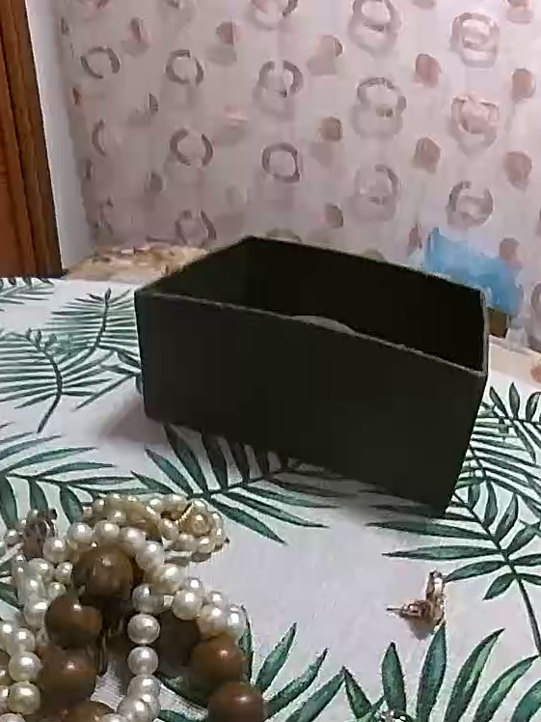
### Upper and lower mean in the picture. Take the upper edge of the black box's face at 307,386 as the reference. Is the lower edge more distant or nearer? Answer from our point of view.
More distant.

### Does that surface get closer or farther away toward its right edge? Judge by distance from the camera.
Closer.

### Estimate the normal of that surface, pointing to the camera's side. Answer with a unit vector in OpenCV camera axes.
(-0.33, 0.37, -0.87)

